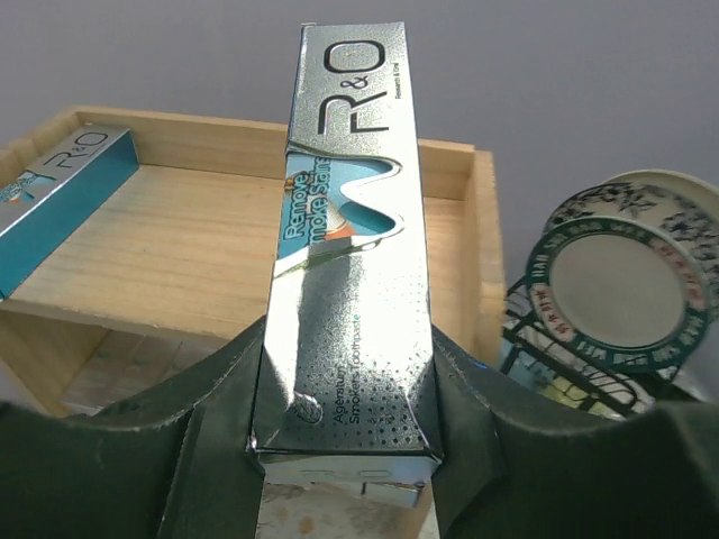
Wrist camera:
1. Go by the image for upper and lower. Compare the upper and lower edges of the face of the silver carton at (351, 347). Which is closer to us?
The lower edge
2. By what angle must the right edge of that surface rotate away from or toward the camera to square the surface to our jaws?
Turn it 4° away from the camera
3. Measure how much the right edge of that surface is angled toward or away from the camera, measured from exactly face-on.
4° toward the camera
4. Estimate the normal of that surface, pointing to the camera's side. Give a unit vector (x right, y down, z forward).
x=-0.05, y=-0.58, z=-0.81
